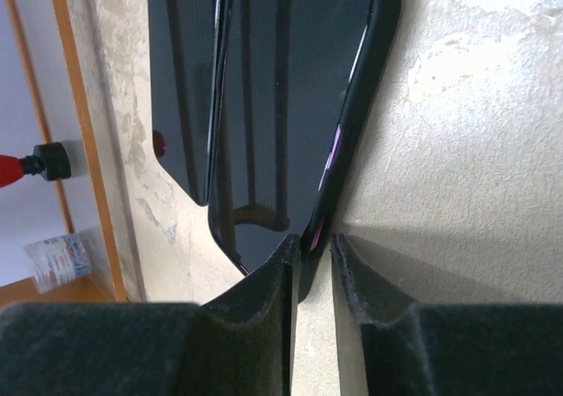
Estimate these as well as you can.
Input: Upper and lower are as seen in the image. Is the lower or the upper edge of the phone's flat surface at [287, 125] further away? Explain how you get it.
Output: Normal (right, down, forward): x=-0.76, y=0.26, z=-0.60
Result: The lower edge
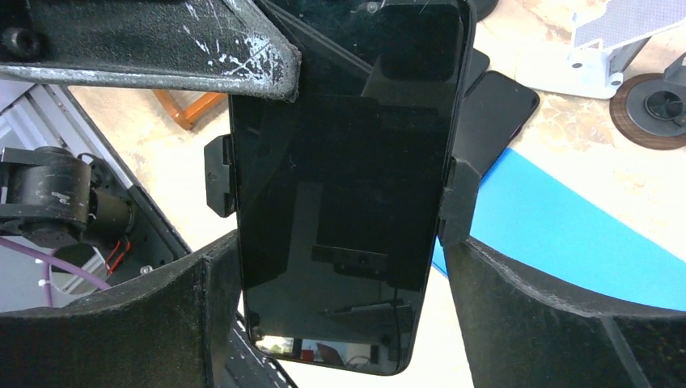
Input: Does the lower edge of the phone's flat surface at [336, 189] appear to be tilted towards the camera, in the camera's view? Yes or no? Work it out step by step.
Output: Normal (right, down, forward): x=-0.13, y=0.36, z=-0.92
Result: No
